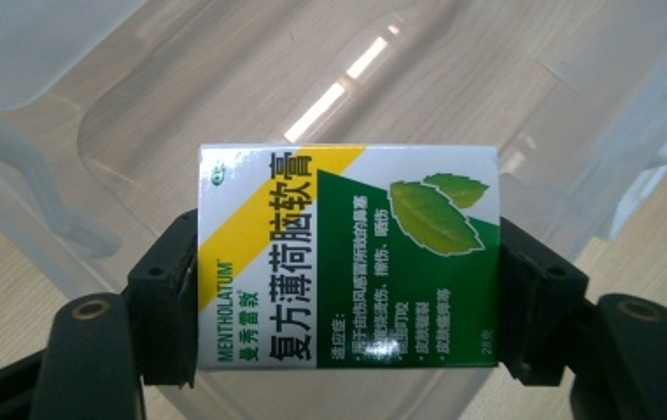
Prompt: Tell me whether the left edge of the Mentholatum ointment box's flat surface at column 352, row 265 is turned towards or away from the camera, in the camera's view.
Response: towards

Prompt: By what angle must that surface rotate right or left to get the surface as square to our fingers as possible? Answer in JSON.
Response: {"turn": "none", "degrees": 0}

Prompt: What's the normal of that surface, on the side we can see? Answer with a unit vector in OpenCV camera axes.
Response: (0.10, -0.03, -0.99)

